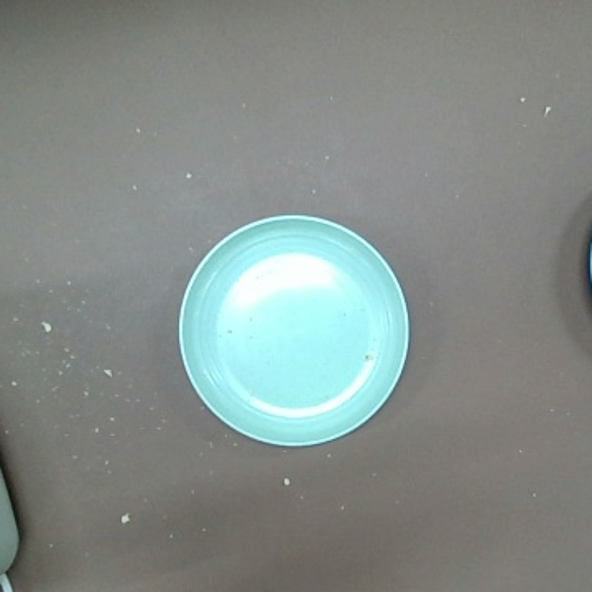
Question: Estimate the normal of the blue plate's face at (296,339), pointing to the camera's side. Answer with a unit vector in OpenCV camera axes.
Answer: (0.02, -0.04, -1.00)

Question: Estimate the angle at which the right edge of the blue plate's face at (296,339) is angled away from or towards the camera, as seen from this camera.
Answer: away from the camera by 1°

